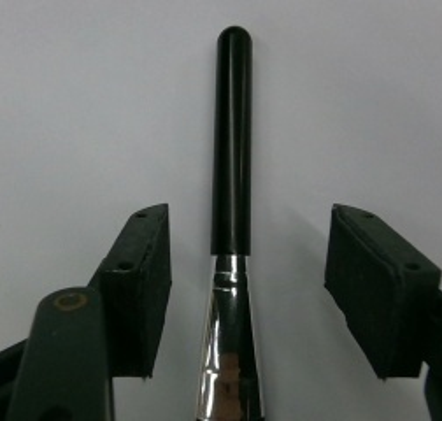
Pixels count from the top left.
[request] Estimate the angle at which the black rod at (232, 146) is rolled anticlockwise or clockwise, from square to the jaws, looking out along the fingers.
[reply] 2° clockwise
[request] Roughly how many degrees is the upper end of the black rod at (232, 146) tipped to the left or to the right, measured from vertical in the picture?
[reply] 1° right
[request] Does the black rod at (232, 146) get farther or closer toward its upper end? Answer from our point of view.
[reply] farther
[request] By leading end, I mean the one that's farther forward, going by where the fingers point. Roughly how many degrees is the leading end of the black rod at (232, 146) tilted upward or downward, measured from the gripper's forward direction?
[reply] 61° up
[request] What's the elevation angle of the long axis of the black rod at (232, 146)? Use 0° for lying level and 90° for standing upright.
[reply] 1°
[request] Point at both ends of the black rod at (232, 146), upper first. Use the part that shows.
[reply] (235, 27) and (230, 254)
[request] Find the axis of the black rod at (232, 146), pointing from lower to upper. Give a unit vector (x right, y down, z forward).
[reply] x=0.03, y=-0.98, z=0.19
